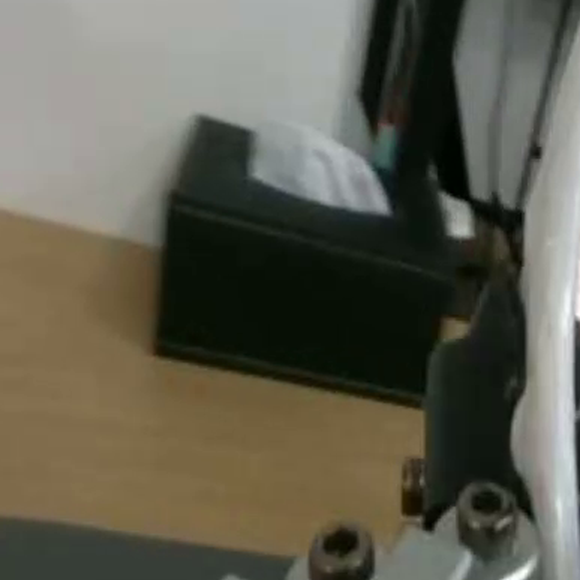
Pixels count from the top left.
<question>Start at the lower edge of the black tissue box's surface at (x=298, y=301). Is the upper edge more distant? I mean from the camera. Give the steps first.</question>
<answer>Normal (right, down, forward): (-0.06, 0.46, -0.89)
Result: no</answer>
